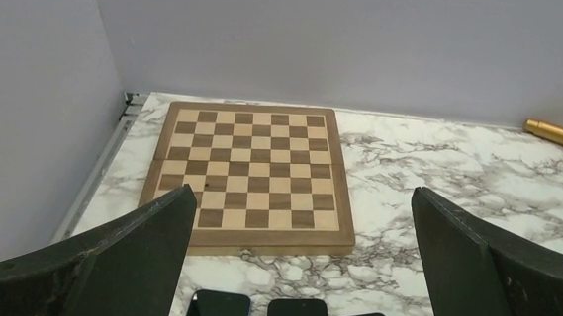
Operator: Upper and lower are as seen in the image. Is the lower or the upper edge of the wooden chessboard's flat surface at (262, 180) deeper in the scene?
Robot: upper
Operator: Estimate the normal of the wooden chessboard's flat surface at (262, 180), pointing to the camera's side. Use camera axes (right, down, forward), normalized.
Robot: [0.05, -0.69, -0.72]
